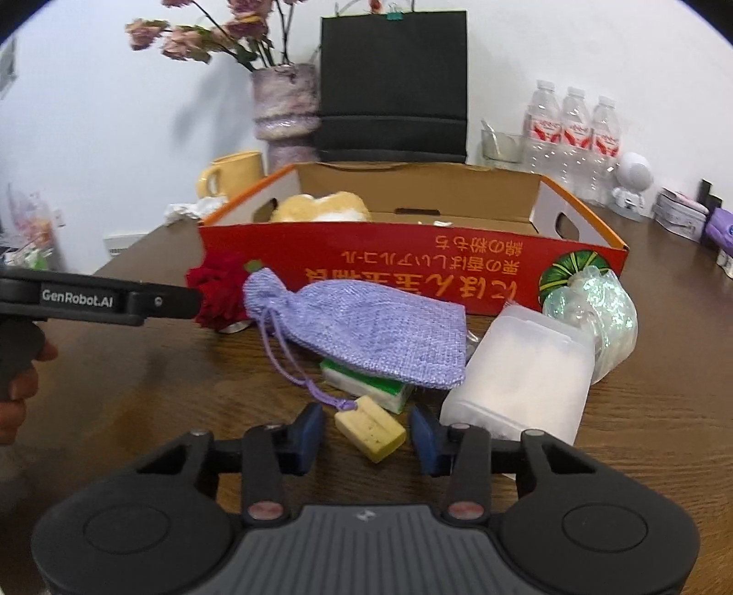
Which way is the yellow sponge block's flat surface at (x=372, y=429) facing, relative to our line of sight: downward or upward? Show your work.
Normal (right, down, forward): (-0.09, -0.76, -0.65)
Result: upward
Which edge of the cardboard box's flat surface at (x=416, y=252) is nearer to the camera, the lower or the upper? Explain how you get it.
Normal (right, down, forward): (-0.17, 0.59, -0.79)
Result: the upper edge
